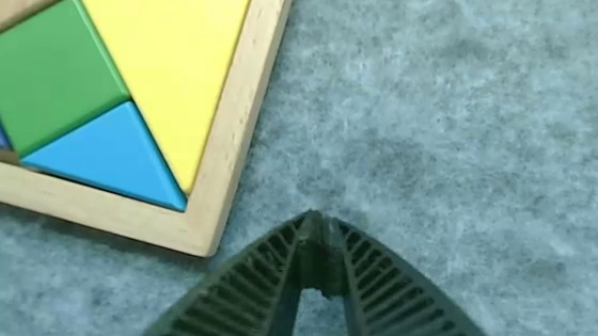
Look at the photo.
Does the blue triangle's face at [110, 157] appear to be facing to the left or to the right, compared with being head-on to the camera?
left
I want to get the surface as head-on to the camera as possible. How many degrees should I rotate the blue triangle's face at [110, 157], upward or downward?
turn it down by 4°
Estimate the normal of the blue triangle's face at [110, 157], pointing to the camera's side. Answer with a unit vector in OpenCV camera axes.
x=-0.12, y=-0.04, z=-0.99
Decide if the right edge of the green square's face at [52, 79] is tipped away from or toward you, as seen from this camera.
toward
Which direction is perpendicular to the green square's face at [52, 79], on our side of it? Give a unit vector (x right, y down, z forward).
x=-0.12, y=-0.07, z=-0.99
